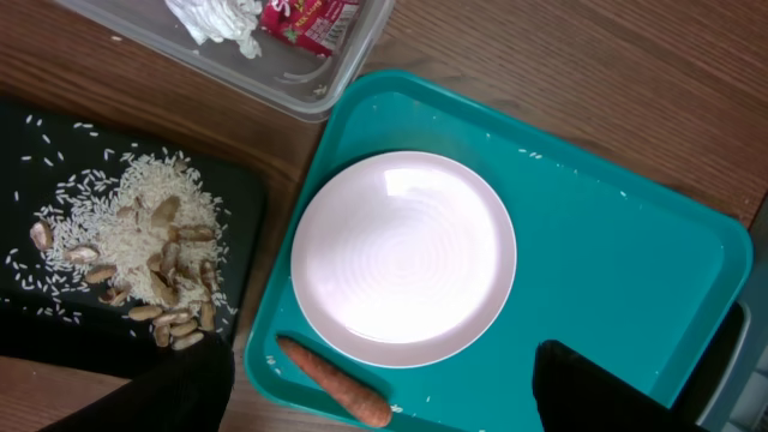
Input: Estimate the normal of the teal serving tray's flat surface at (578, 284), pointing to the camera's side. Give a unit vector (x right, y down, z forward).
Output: (0.11, 0.20, -0.97)
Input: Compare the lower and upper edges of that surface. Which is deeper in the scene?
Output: the lower edge
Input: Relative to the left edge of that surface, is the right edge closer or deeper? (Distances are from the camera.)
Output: deeper
